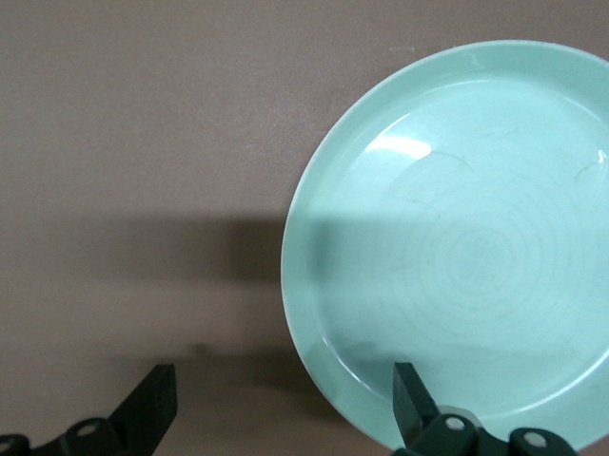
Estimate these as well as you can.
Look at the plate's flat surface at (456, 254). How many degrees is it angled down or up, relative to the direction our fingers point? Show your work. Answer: Normal (right, down, forward): [0.02, 0.12, -0.99]
Fingers: [0.01, -0.08, 1.00]
Result: 2° down
